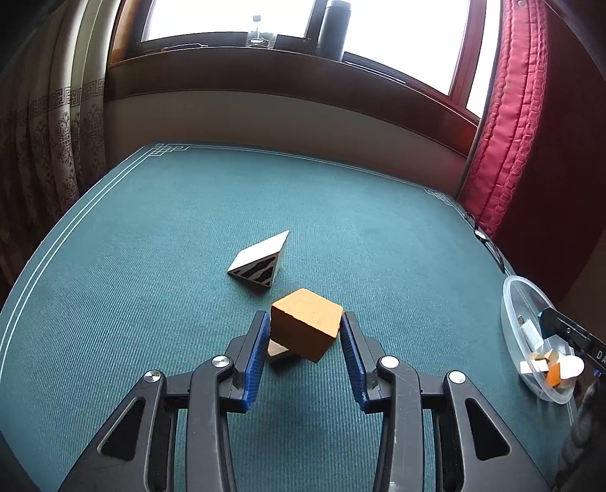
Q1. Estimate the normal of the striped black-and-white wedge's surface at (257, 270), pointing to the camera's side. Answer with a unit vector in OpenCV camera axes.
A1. x=-0.21, y=0.56, z=-0.80

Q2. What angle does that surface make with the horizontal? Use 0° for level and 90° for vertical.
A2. 88°

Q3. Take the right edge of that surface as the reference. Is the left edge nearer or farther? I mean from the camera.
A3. farther

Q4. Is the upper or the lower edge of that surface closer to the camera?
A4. upper

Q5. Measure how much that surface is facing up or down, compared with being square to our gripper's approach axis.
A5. down by 22°

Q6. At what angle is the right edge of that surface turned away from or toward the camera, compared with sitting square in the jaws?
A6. toward by 12°

